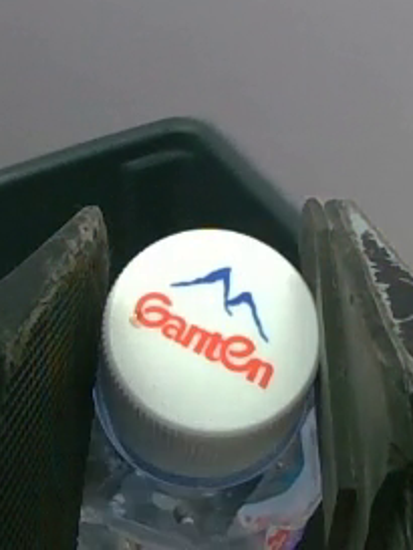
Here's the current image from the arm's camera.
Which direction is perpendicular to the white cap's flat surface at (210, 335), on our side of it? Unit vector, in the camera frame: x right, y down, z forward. [0.15, -0.43, -0.89]
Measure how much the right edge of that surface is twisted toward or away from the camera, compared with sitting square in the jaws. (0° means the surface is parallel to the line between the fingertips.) 11 deg away from the camera
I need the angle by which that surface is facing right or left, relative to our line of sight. 9 deg right
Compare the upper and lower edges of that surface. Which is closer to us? the lower edge
